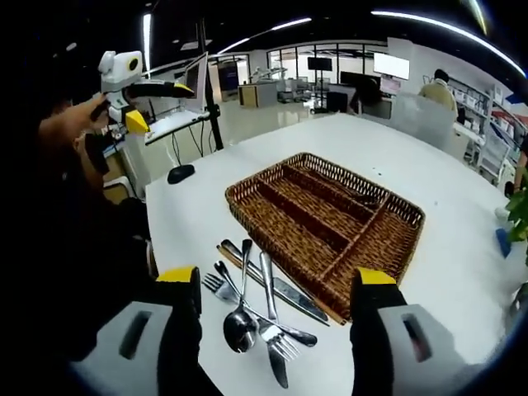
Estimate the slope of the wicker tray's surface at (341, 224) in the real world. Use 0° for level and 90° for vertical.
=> 1 degree
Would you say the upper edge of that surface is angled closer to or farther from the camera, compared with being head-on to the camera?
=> Farther
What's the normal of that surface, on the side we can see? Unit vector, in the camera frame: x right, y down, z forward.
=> x=-0.12, y=-0.75, z=-0.65
